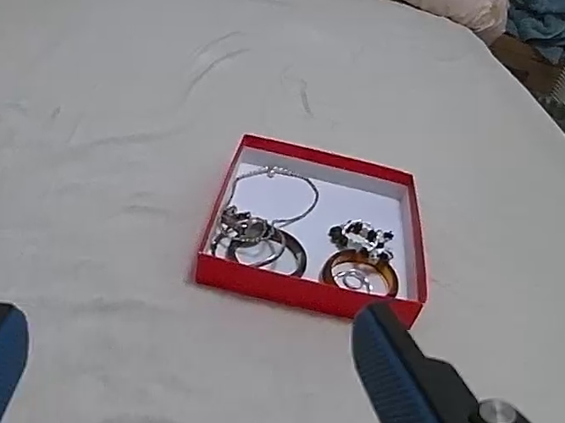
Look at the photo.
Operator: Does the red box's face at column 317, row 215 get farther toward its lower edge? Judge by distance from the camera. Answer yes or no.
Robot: No.
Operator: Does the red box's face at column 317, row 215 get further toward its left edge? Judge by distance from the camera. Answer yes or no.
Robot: No.
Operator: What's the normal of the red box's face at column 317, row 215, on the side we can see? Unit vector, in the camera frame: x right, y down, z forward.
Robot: x=0.20, y=-0.75, z=-0.62
